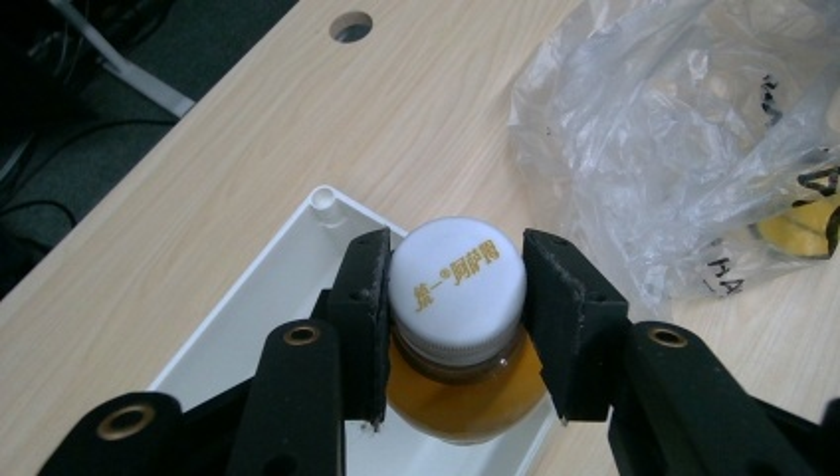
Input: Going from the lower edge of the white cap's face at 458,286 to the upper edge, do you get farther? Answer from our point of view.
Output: yes
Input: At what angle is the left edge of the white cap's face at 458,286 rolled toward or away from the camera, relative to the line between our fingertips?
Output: 3° away
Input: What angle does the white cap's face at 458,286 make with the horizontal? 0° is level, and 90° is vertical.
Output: 7°
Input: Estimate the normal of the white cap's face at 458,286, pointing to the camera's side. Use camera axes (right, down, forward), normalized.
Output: (-0.06, -0.49, -0.87)
